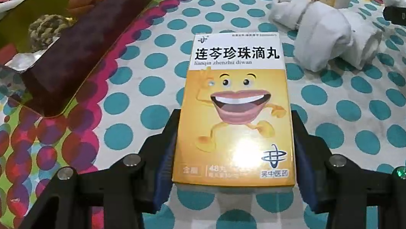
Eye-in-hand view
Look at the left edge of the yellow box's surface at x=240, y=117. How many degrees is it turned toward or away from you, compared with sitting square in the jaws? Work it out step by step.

Normal (right, down, forward): x=-0.17, y=-0.44, z=-0.88
Line between the fingertips: x=0.99, y=0.02, z=-0.12
Result: 4° away from me

